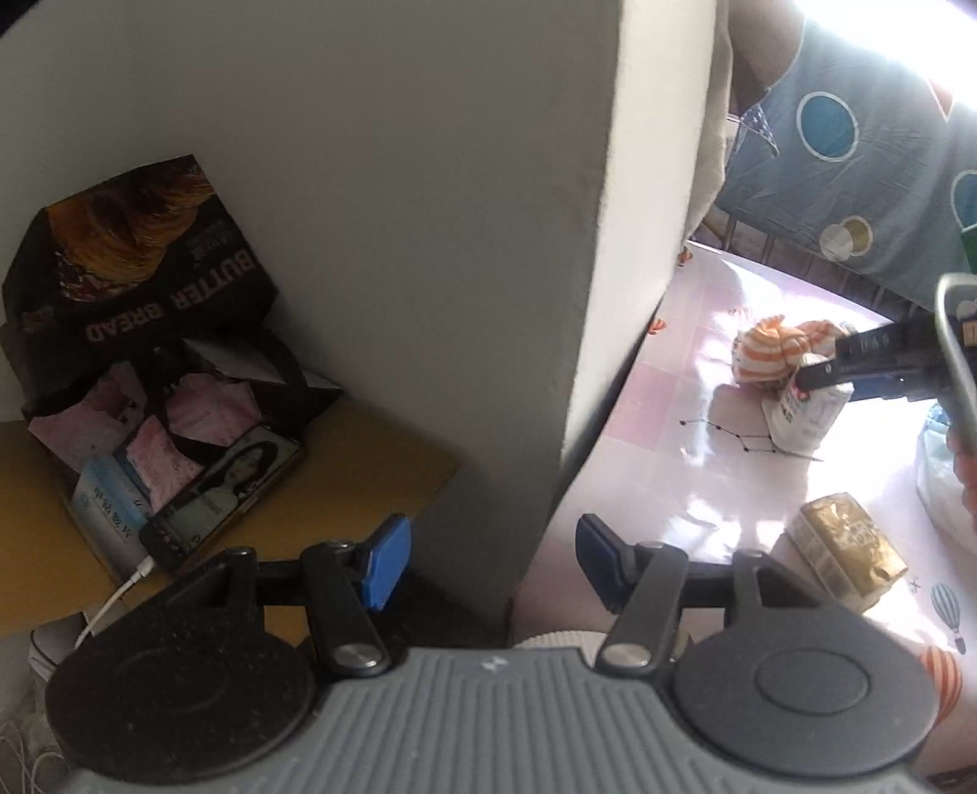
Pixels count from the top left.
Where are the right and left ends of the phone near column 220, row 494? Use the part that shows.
column 290, row 430 and column 154, row 560
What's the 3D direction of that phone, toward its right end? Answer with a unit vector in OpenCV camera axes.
(0.53, -0.57, 0.63)
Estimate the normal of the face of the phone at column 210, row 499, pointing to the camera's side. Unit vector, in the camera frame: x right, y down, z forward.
(0.04, -0.72, -0.69)
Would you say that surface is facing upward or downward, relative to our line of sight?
Up.
